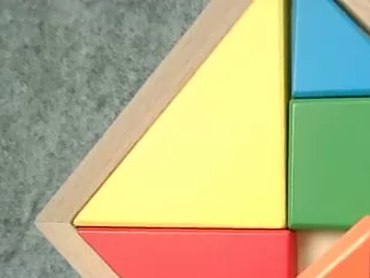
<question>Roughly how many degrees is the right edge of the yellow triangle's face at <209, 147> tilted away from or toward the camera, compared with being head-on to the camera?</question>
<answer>toward by 23°</answer>
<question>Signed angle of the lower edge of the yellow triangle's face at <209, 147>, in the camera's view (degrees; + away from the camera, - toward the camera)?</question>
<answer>-7</answer>
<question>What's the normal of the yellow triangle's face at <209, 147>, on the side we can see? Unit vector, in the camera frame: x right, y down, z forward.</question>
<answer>x=-0.43, y=-0.12, z=-0.90</answer>
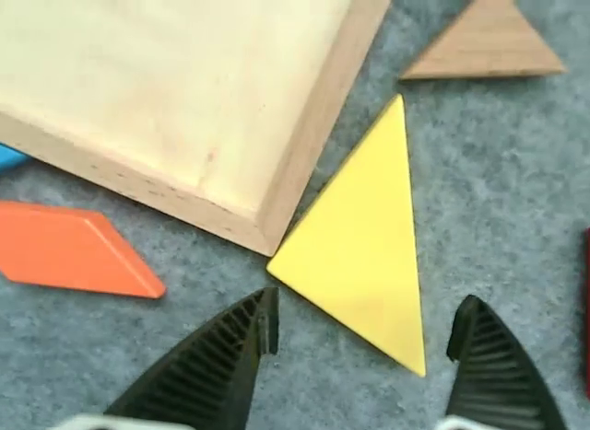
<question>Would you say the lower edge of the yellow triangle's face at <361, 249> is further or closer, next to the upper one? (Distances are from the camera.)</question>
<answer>further</answer>
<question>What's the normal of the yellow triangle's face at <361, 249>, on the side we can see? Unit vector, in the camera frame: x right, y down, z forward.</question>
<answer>x=-0.03, y=0.23, z=-0.97</answer>
